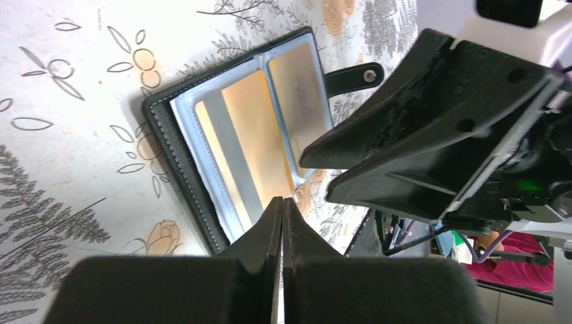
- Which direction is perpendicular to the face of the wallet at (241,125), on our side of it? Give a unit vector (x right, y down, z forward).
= x=0.83, y=0.05, z=-0.56
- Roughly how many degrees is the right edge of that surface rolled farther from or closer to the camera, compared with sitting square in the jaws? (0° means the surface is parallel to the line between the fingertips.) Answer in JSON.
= {"direction": "farther", "degrees": 56}
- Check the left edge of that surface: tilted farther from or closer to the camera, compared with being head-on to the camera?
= Closer
